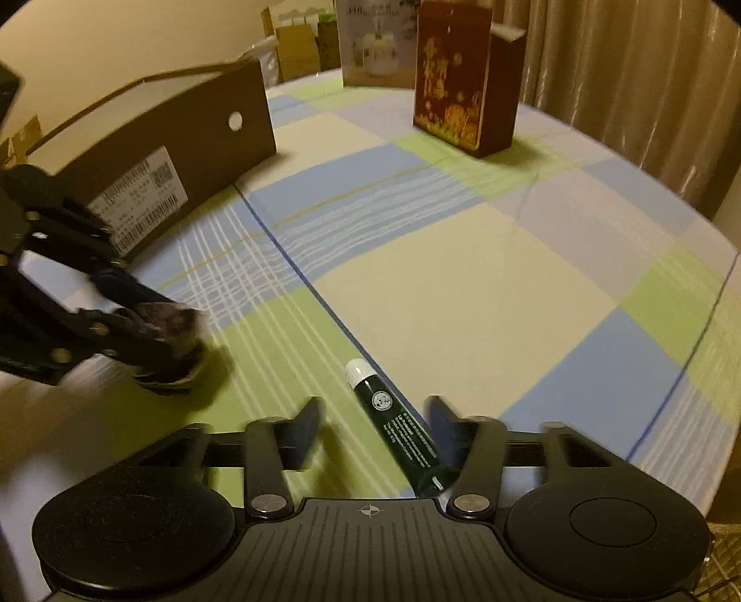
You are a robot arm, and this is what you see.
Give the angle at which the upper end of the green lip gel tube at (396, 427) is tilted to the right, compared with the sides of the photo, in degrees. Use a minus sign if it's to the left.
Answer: -34
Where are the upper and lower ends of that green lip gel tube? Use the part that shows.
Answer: (351, 360) and (441, 492)
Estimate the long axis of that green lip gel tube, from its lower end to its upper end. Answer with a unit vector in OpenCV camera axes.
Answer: x=-0.53, y=-0.73, z=0.43
